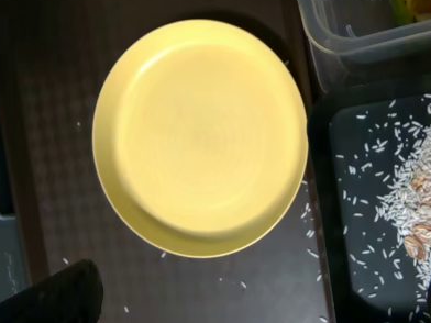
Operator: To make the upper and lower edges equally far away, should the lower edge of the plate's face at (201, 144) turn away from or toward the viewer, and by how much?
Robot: Turn it toward the viewer by 1°.
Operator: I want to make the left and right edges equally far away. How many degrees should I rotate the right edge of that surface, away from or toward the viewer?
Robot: Turn it away from the viewer by 26°.
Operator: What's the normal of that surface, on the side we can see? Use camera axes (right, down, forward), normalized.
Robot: x=-0.41, y=0.06, z=-0.91
